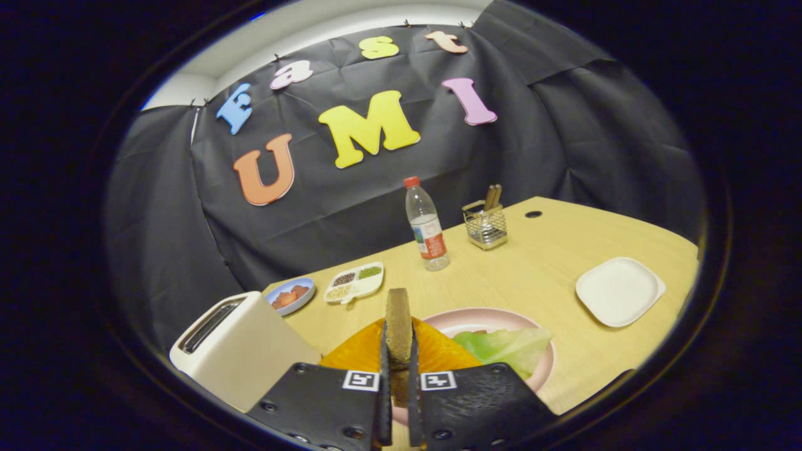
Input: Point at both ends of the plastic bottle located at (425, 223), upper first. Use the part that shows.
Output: (410, 177) and (439, 269)
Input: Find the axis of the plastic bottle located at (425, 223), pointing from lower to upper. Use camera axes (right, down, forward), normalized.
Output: x=-0.28, y=-0.95, z=-0.15
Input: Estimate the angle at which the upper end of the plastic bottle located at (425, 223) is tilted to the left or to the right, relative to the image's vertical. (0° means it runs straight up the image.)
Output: 17° to the left.
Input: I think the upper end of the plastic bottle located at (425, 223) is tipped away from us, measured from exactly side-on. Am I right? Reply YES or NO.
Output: NO
